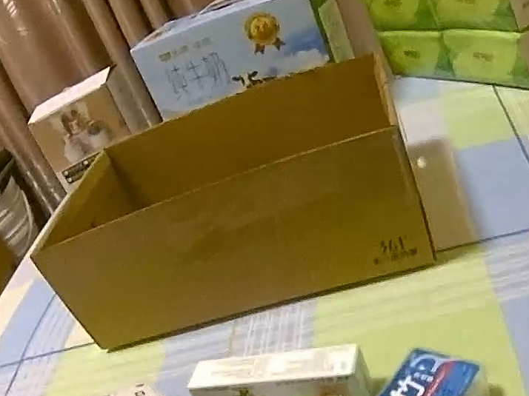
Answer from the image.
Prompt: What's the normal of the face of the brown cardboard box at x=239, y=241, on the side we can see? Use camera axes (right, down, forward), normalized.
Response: (-0.08, 0.52, -0.85)

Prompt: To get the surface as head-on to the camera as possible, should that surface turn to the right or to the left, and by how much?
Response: turn it 8° right

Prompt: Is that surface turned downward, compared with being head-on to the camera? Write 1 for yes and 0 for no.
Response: 1

